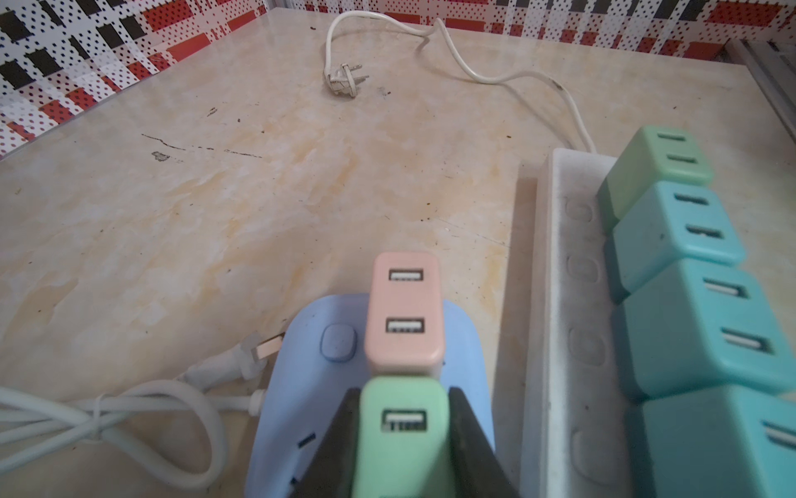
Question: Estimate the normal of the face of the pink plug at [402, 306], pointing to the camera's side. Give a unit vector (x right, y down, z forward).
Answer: [-0.03, -0.61, -0.79]

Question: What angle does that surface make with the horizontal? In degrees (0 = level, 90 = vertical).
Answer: 2°

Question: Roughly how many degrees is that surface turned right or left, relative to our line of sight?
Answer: left by 1°

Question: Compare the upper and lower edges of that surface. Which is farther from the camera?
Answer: the upper edge

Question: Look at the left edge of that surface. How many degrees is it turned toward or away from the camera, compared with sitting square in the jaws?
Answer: away from the camera by 1°

